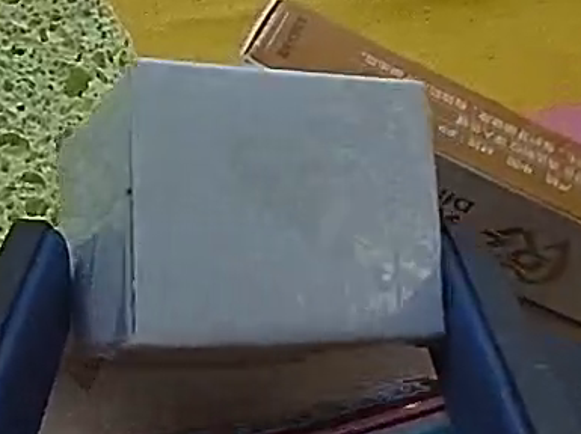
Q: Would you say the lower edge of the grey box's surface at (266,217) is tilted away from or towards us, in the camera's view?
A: towards
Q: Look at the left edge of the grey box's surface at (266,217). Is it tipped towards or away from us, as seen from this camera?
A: towards
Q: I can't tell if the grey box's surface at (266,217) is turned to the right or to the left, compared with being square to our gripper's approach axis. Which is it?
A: right
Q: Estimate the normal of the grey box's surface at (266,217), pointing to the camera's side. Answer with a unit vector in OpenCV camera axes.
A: x=0.34, y=-0.18, z=-0.92
